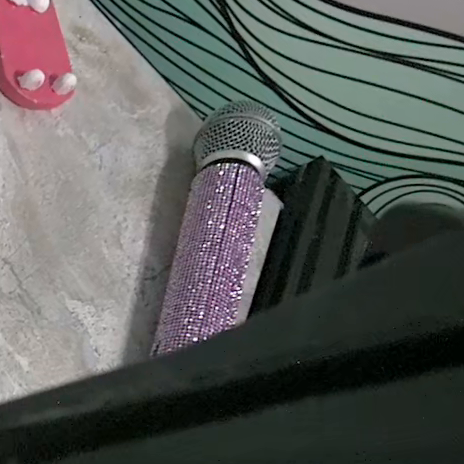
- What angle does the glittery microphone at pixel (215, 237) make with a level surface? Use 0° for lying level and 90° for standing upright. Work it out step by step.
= Ends: lower (181, 361); upper (251, 103)
Axis, upper to lower (right, down, forward): (-0.17, 0.75, -0.64)
Up: (0.75, -0.38, -0.54)
Result: 4 deg
